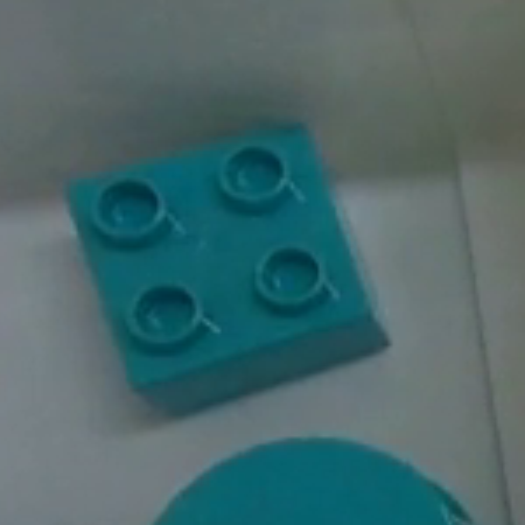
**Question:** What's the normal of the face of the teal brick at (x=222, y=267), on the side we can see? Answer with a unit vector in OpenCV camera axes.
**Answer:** (-0.22, -0.25, -0.94)

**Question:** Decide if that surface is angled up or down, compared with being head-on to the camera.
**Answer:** up

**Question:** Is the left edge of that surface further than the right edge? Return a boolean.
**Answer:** true

